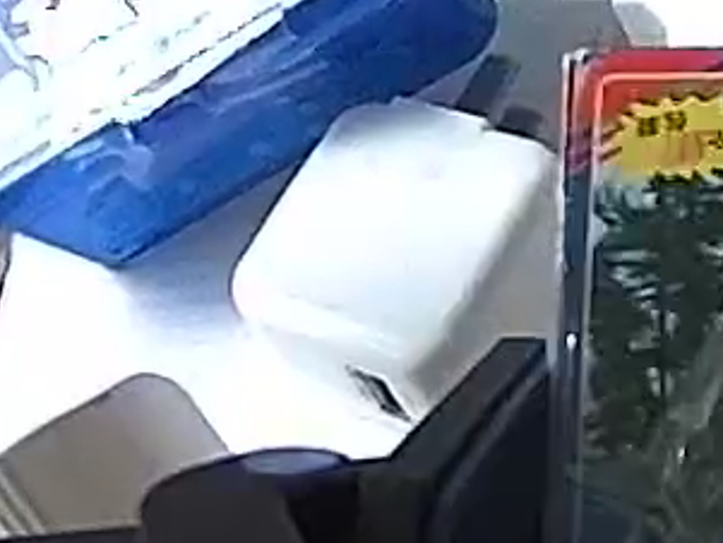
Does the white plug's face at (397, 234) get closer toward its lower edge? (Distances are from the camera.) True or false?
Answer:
True
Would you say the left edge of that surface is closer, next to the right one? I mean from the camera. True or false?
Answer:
False
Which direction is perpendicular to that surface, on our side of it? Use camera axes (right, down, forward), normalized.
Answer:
(-0.37, -0.51, -0.78)
